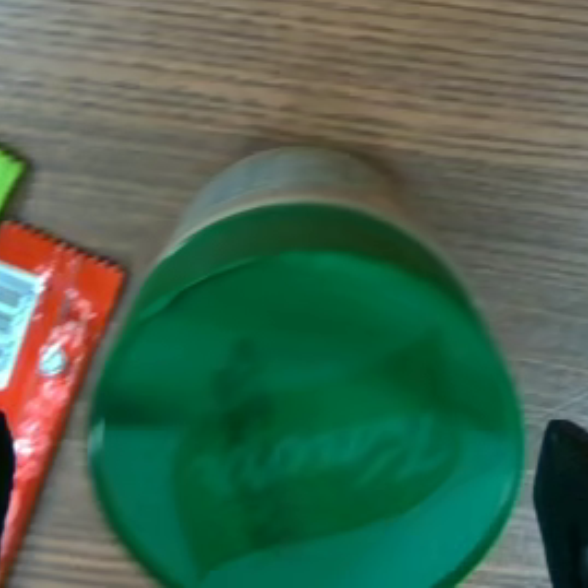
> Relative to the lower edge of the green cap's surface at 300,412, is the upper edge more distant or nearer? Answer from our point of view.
Nearer.
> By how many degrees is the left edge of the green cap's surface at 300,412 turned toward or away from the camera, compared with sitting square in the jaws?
2° away.
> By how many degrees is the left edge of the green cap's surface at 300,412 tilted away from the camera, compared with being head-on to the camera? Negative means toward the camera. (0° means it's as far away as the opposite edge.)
1
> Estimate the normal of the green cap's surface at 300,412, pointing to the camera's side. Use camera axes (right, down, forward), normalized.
(-0.02, 0.36, -0.93)
